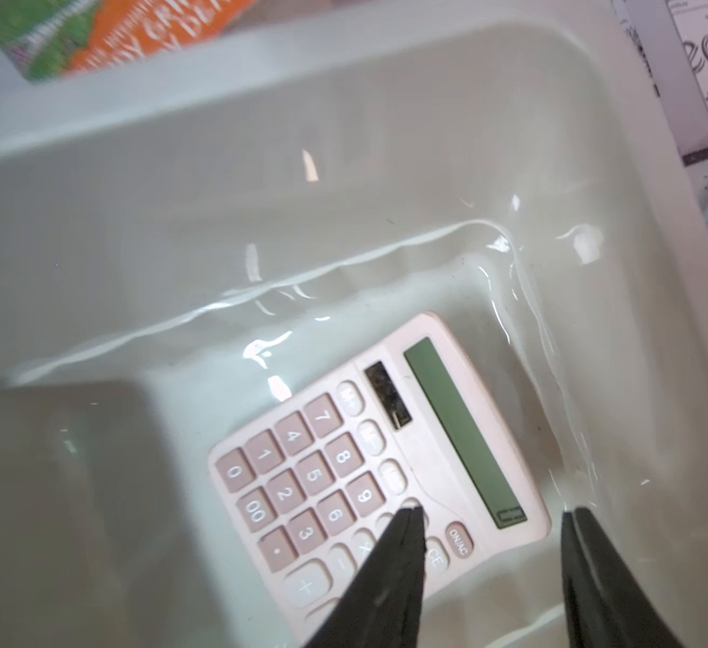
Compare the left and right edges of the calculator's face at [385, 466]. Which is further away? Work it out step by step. Normal (right, down, forward): x=-0.41, y=0.01, z=-0.91
Result: the left edge
